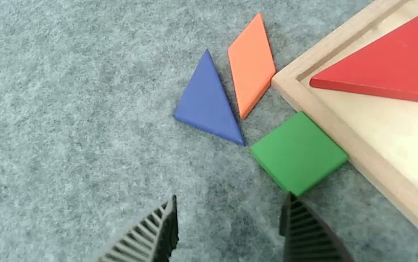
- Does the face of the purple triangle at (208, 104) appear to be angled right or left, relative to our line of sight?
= Left
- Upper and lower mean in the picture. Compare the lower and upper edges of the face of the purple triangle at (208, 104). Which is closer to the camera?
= The lower edge
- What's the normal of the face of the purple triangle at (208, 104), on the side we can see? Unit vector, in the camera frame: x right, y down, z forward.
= (-0.24, -0.38, -0.89)
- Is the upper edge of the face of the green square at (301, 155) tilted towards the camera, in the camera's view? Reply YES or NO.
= NO
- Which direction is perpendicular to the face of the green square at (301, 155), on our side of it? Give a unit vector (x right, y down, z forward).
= (-0.17, -0.43, -0.89)
